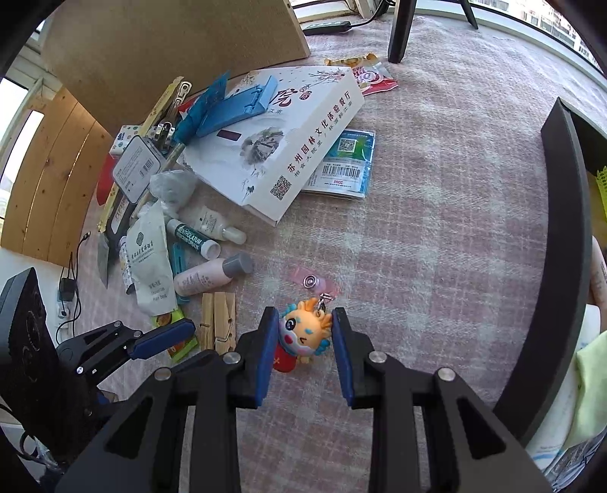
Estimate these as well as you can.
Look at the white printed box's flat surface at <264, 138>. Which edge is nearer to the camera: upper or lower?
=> lower
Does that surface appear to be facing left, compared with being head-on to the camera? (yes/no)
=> yes
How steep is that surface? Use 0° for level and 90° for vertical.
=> 5 degrees
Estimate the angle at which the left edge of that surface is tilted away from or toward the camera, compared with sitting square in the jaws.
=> 25 degrees away
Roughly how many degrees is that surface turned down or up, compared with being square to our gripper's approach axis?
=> 30 degrees up
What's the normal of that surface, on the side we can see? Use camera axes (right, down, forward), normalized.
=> [-0.43, -0.25, -0.87]
